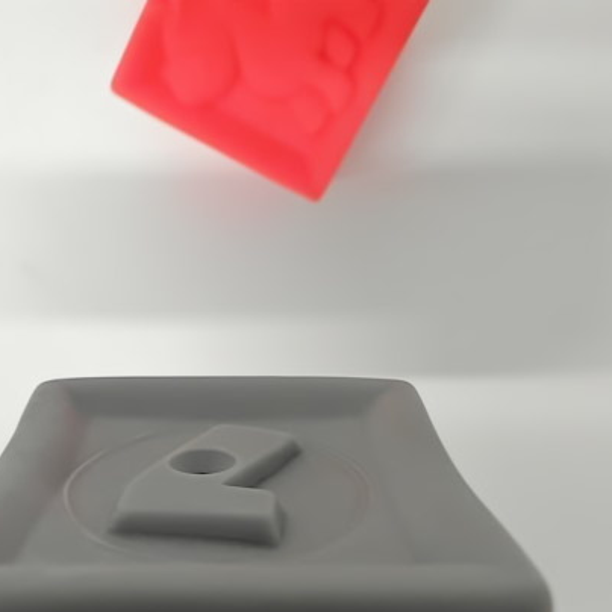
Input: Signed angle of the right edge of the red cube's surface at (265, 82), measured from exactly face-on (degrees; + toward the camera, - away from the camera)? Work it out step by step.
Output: Normal (right, down, forward): x=0.09, y=0.29, z=-0.95
Result: -2
